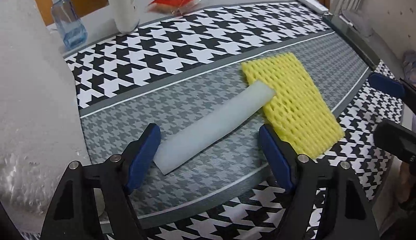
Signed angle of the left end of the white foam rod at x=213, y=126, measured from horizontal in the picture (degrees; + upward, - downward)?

-35

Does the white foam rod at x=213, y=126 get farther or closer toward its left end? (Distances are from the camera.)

Closer.

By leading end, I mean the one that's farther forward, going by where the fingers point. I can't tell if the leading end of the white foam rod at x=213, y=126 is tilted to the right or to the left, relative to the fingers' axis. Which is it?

To the right.

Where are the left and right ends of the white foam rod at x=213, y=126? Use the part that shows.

x=155, y=163 and x=269, y=84

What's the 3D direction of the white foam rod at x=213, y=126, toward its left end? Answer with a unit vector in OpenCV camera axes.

(-0.81, 0.55, -0.21)

